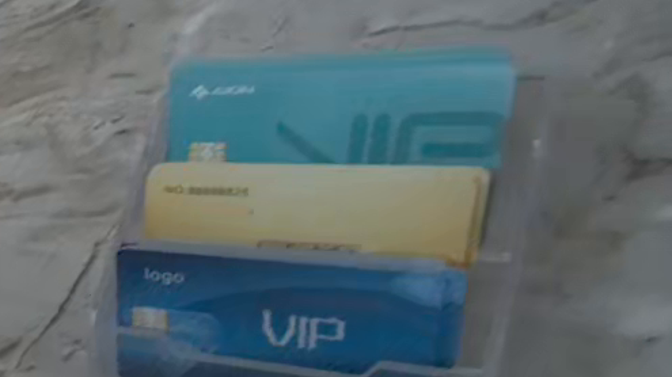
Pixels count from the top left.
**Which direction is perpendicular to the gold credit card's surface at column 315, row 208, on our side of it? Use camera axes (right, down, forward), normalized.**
(-0.12, -0.21, -0.97)

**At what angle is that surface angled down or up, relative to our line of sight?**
12° up

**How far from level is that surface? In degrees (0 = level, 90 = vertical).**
33°

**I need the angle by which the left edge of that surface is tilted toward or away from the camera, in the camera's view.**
8° away

